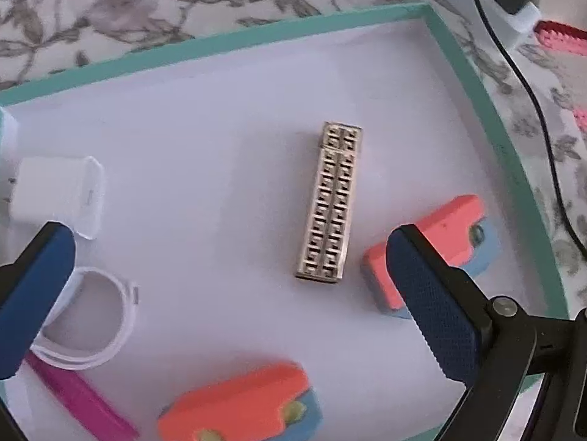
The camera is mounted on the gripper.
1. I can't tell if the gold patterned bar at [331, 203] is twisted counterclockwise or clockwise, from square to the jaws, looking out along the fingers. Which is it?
Clockwise.
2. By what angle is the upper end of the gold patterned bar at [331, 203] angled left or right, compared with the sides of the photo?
Right by 8 degrees.
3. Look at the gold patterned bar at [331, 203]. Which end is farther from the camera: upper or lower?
Upper.
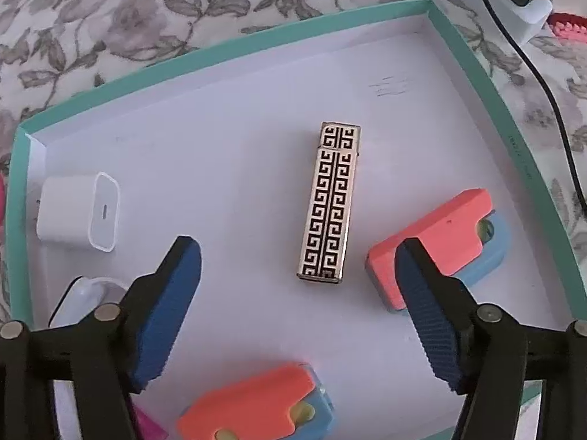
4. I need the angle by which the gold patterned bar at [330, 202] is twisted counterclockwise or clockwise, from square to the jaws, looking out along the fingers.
Clockwise by 10 degrees.
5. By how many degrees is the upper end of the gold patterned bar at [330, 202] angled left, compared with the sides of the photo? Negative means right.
-6
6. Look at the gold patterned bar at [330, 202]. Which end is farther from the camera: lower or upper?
Upper.
